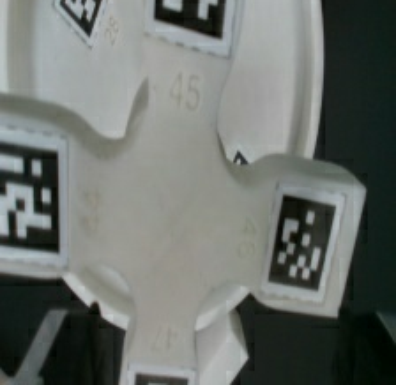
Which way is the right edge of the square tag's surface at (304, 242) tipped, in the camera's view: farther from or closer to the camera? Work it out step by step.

Normal (right, down, forward): x=0.10, y=0.36, z=-0.93
Result: farther from the camera

